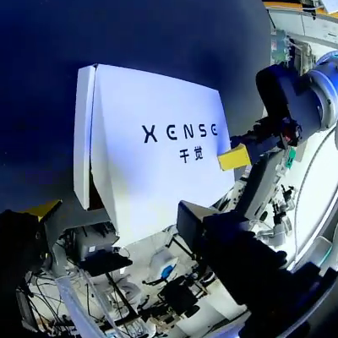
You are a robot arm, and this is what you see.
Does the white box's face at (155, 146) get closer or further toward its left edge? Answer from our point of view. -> closer
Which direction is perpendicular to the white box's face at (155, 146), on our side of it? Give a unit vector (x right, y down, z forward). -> [0.69, -0.04, -0.72]
